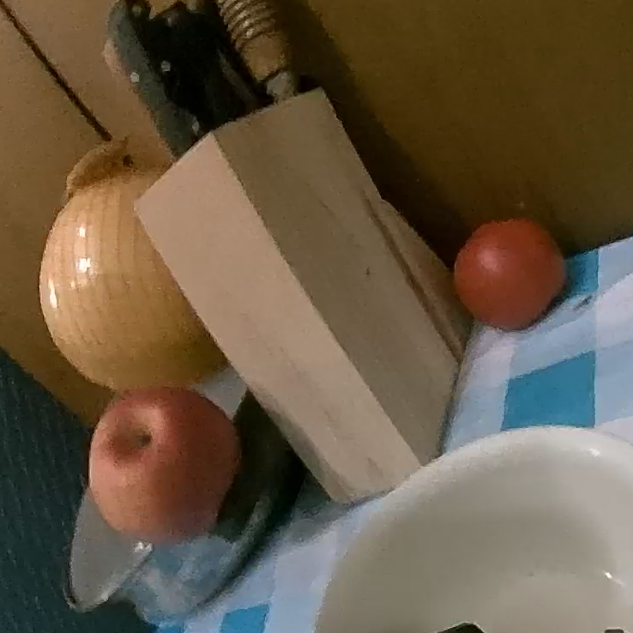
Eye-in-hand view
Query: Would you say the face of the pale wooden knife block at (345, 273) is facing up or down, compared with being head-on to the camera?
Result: up
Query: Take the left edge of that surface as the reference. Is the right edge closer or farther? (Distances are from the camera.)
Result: farther
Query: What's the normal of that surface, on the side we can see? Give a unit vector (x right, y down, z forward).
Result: x=0.69, y=-0.35, z=-0.63
